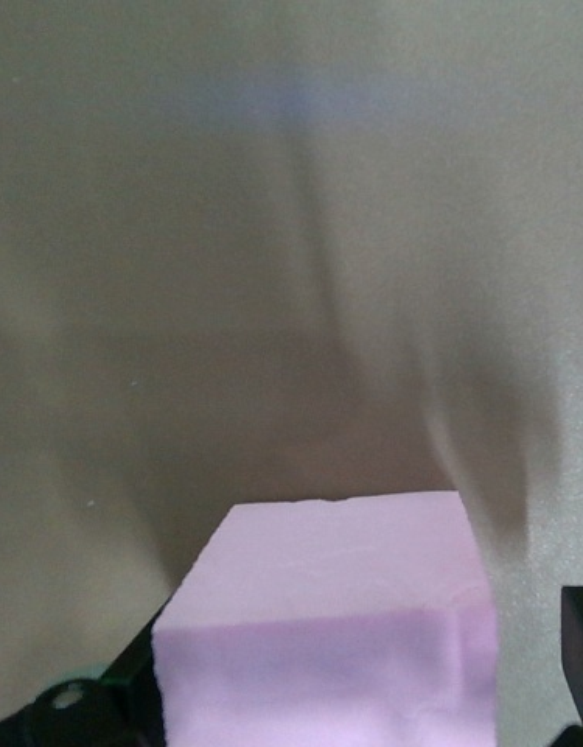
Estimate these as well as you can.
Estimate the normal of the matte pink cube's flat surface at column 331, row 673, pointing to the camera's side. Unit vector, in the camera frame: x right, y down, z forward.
x=-0.14, y=0.08, z=-0.99
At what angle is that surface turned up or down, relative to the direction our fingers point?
2° up
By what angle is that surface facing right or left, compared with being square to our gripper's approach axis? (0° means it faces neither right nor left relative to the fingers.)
4° right
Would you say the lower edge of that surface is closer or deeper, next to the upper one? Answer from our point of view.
deeper
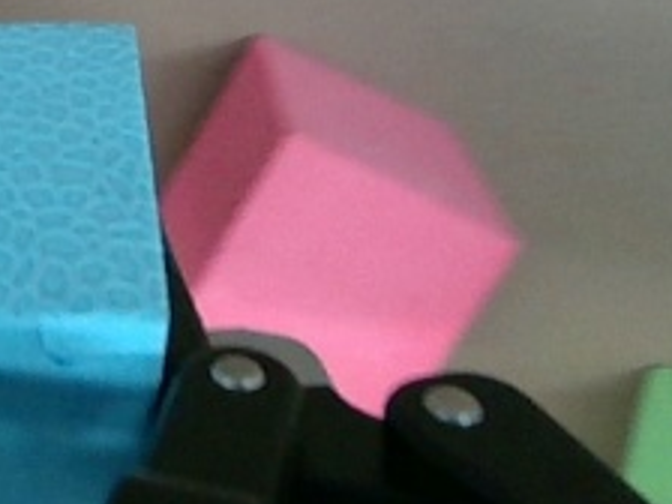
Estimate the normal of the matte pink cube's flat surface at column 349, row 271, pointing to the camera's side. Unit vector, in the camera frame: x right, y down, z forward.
x=0.17, y=0.51, z=-0.84
